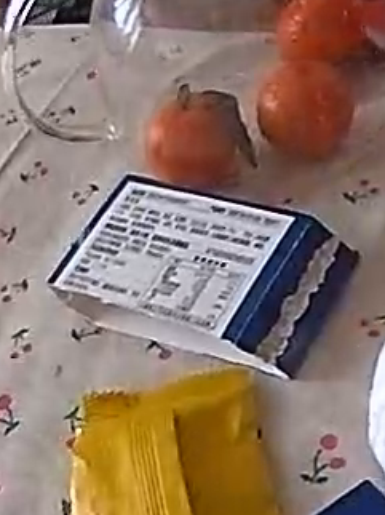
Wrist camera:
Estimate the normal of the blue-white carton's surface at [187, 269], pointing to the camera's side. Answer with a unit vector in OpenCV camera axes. [-0.31, -0.67, -0.68]
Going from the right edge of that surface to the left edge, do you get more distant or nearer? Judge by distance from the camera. More distant.
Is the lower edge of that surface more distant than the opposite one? No.
